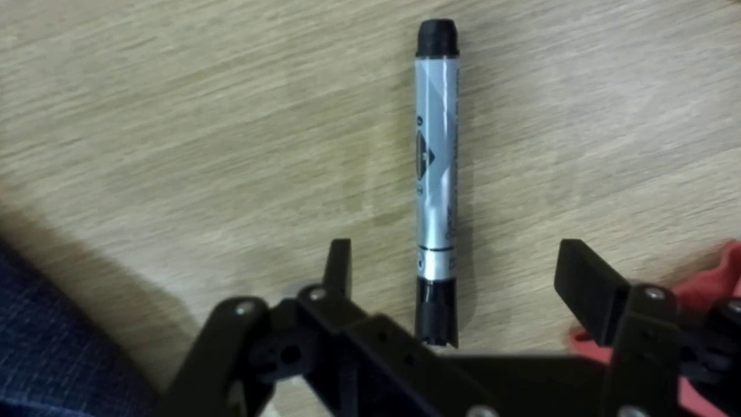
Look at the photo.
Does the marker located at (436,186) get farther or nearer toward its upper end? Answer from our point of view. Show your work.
Ends: upper (437,19); lower (436,346)
Axis, lower to upper (right, down, forward): (-0.04, -0.96, -0.29)
Result: nearer
